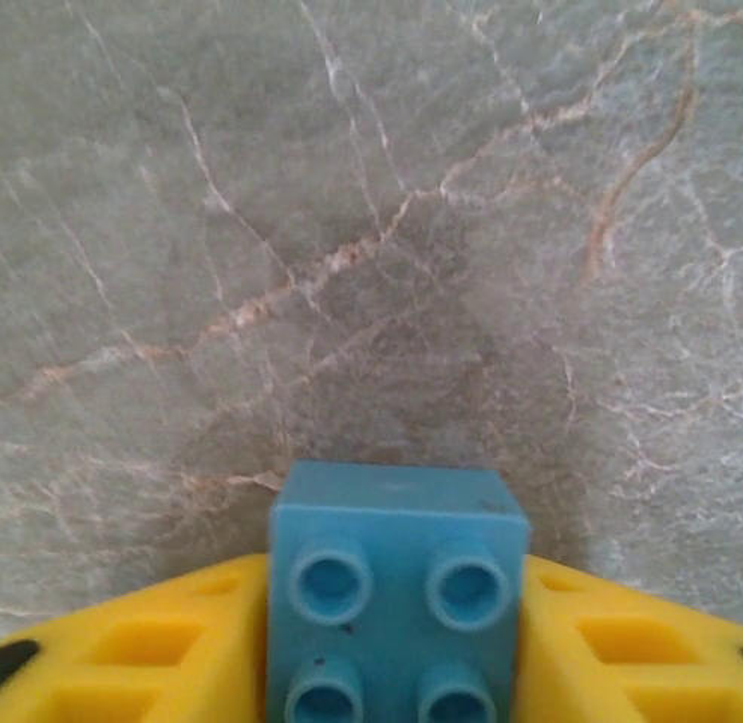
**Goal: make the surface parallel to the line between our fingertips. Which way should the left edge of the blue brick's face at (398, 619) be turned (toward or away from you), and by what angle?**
turn it away from me by 5°

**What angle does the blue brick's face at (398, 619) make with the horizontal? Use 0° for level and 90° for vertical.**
5°

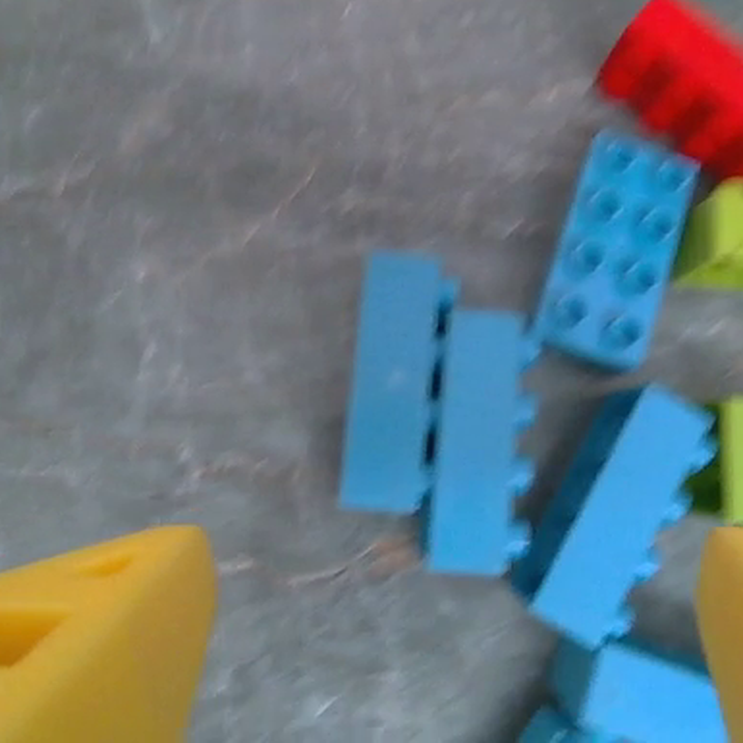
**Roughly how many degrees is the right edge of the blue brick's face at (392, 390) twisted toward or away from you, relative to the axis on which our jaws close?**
away from me by 5°

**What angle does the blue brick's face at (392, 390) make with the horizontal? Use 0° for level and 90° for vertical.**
3°

